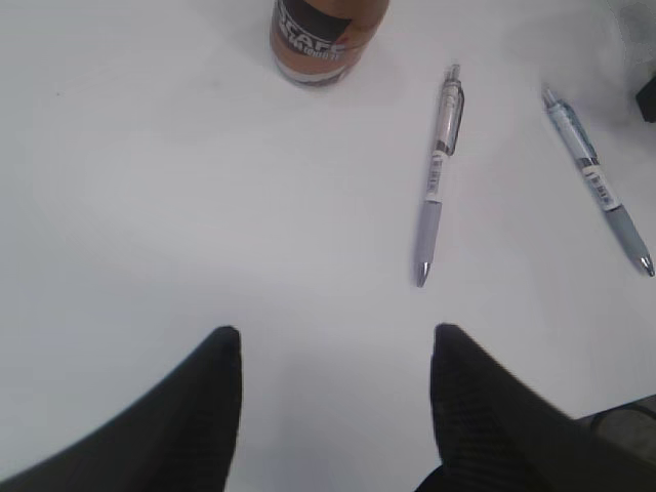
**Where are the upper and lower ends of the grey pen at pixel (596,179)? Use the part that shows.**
(546,86) and (649,277)

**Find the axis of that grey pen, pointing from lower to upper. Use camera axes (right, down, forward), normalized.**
(-0.48, -0.87, -0.05)

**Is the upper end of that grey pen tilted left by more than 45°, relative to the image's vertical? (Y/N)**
N

